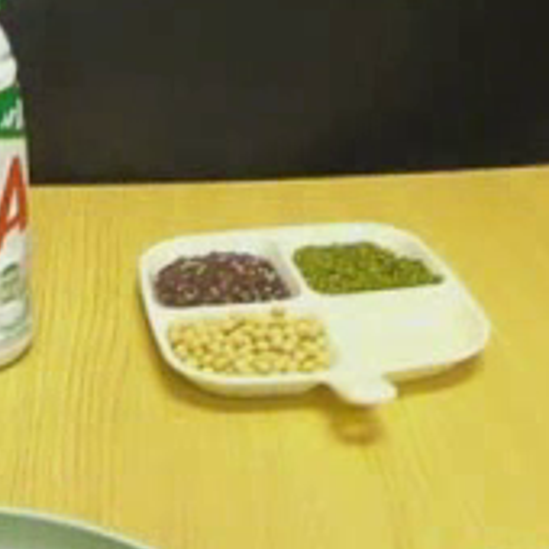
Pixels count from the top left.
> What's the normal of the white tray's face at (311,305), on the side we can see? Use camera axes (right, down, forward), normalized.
(0.07, -0.89, -0.45)
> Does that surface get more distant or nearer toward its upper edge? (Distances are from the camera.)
more distant
